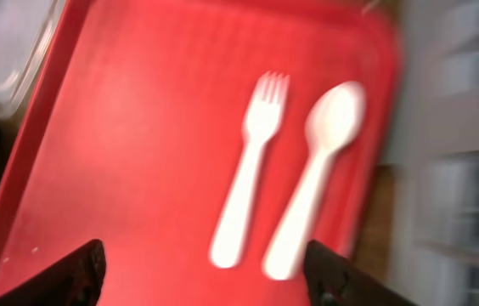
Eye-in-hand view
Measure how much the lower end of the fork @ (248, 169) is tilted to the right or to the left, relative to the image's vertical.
Left by 16 degrees.

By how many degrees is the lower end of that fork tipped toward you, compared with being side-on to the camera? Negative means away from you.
3

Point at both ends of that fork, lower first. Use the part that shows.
(220, 267) and (275, 72)

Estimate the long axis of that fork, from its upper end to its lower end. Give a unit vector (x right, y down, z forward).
(-0.27, 0.96, -0.10)

